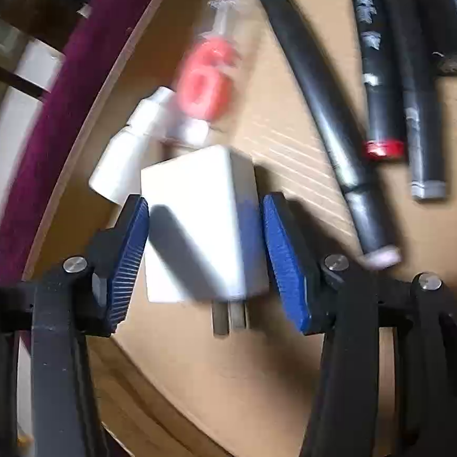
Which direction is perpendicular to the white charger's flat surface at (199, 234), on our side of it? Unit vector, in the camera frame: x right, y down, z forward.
(-0.45, 0.02, -0.89)

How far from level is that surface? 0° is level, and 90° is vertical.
4°

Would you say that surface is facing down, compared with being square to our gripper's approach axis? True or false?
false

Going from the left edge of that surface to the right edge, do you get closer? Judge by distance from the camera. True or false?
true

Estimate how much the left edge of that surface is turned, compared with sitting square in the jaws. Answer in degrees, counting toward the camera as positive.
-31

